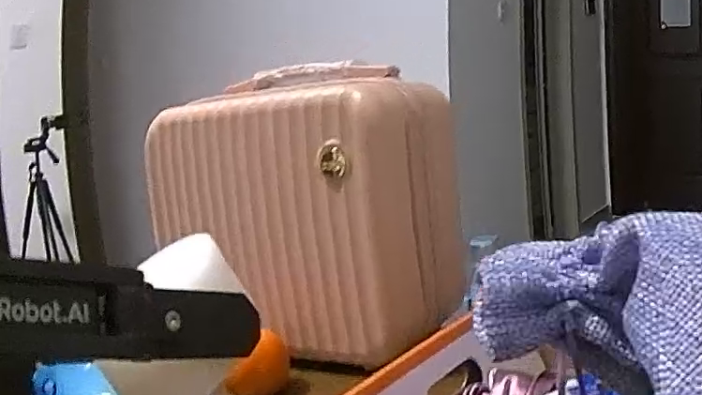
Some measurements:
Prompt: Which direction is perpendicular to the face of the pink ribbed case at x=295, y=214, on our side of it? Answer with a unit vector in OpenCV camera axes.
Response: x=-0.56, y=0.16, z=-0.82

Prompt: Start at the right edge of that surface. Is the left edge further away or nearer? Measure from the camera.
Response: Further away.

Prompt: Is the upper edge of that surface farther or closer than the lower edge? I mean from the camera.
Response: Closer.

